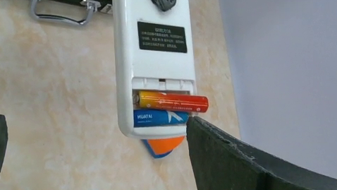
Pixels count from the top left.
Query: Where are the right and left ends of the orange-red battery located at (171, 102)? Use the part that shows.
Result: (208, 105) and (135, 99)
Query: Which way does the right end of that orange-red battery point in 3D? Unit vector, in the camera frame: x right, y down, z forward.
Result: x=0.90, y=0.08, z=0.43
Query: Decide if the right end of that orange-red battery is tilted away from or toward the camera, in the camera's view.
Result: Away.
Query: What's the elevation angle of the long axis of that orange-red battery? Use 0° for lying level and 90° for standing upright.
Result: 18°.
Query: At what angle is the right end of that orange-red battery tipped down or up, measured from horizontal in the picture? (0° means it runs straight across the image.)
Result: 5° down.
